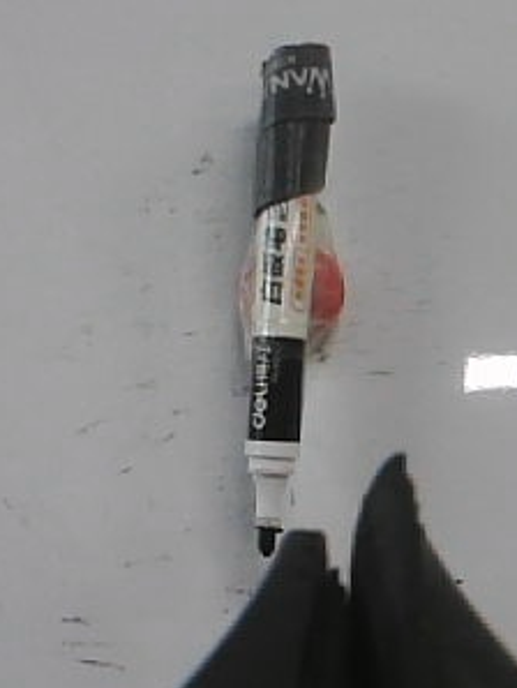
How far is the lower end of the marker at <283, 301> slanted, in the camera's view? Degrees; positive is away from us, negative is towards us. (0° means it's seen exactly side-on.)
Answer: -5
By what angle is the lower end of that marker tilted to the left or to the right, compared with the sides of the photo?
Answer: To the left by 4 degrees
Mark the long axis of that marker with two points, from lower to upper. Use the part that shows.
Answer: <265, 555> and <301, 43>
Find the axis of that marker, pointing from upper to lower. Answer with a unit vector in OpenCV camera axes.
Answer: x=-0.07, y=1.00, z=-0.04
